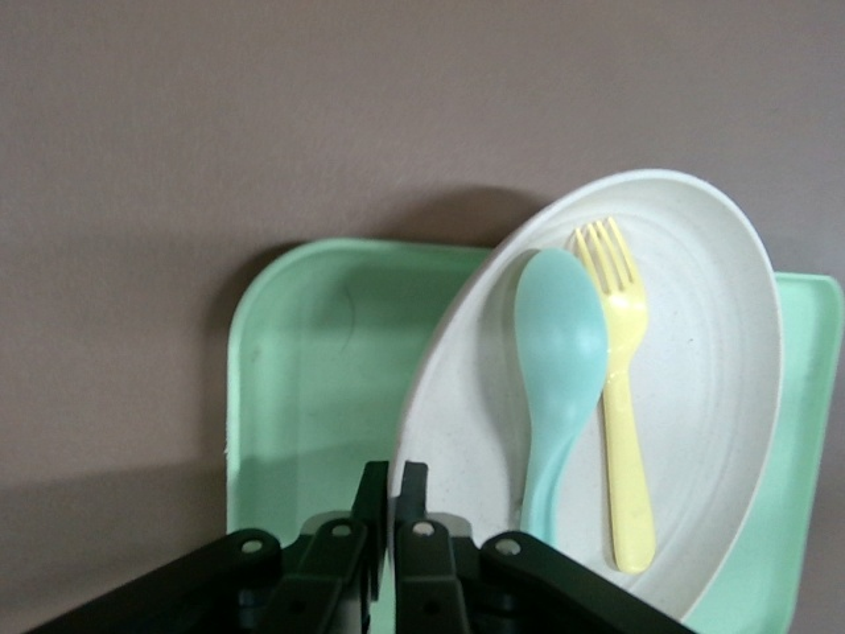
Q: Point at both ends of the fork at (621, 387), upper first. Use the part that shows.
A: (613, 217) and (630, 571)
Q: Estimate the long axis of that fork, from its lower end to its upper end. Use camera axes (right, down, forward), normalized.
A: [-0.16, -0.95, -0.28]
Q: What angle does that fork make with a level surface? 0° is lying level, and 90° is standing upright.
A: 3°
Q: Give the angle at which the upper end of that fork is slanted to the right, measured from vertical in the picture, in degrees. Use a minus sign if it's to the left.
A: -3
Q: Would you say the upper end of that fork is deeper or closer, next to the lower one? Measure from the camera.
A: closer
